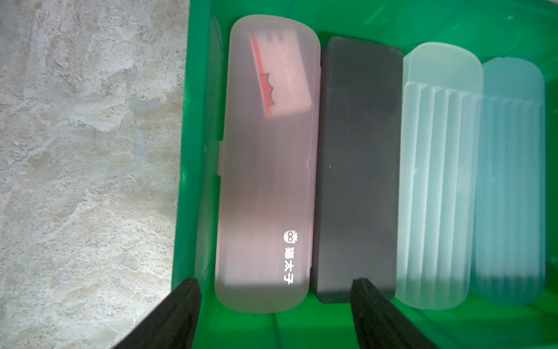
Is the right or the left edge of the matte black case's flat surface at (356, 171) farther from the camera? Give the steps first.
Normal (right, down, forward): [0.15, -0.03, -0.99]
Result: right

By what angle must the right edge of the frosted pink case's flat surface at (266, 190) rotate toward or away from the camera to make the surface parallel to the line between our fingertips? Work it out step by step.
Normal (right, down, forward): [0.13, -0.04, -0.99]
Line between the fingertips: [1.00, 0.00, 0.01]
Result: turn it 7 degrees toward the camera

